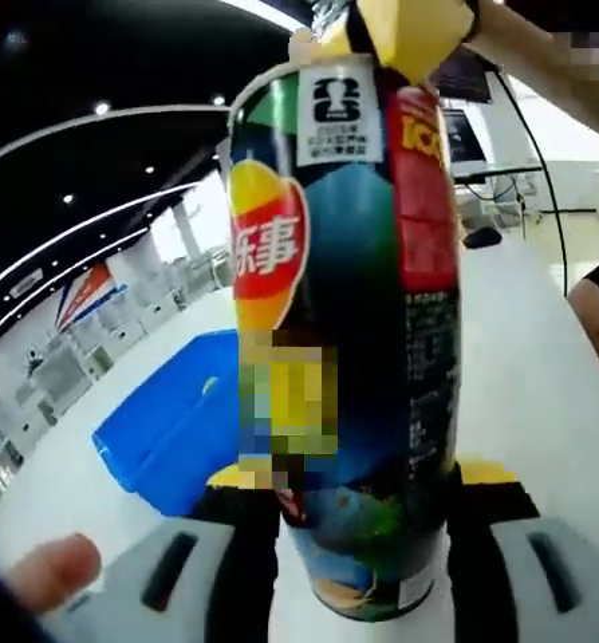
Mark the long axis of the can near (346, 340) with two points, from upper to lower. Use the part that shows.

(328, 56) and (379, 620)

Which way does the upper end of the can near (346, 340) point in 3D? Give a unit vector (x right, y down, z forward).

x=-0.11, y=-0.99, z=-0.12

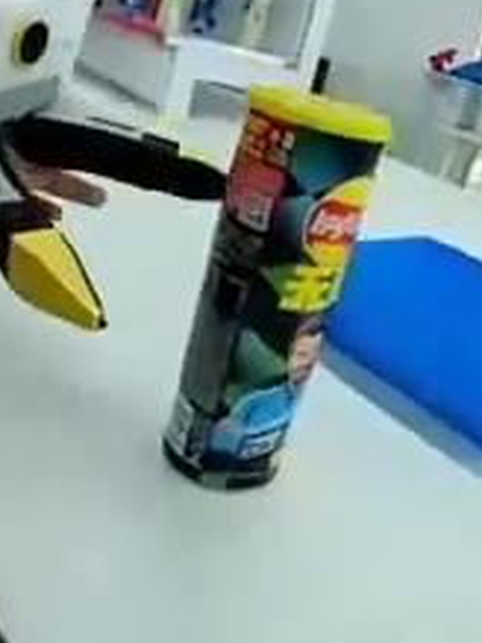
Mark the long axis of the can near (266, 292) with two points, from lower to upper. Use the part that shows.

(211, 487) and (321, 96)

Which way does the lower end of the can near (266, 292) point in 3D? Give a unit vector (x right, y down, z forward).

x=-0.23, y=0.85, z=0.47

